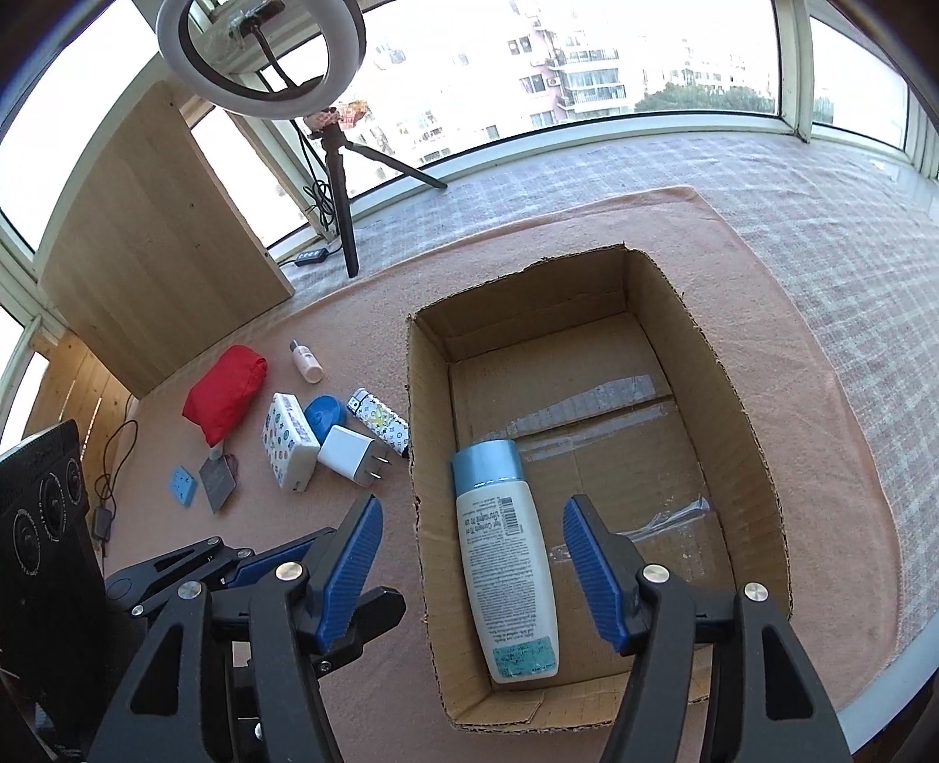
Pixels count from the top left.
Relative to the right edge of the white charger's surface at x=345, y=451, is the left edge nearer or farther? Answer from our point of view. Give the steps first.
Normal (right, down, forward): x=-0.34, y=-0.50, z=-0.79
Result: farther

